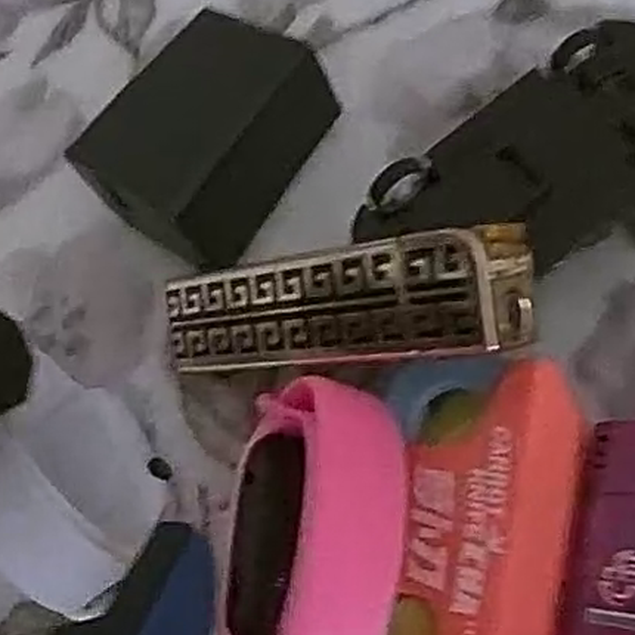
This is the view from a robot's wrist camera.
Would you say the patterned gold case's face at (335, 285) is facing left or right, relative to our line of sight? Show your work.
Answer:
Normal (right, down, forward): (-0.67, 0.14, -0.73)
Result: left
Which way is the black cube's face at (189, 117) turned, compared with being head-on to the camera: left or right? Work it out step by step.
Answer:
Normal (right, down, forward): (-0.29, -0.44, -0.85)
Result: left
